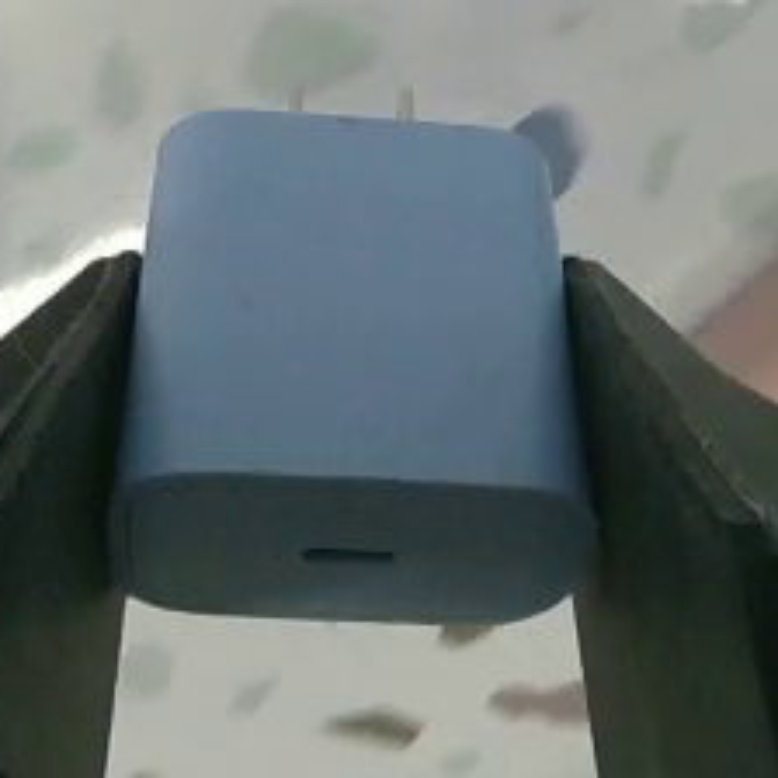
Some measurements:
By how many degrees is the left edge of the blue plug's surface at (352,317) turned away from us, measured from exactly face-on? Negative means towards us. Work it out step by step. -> Normal (right, down, forward): [0.09, -0.48, -0.87]
Result: -5
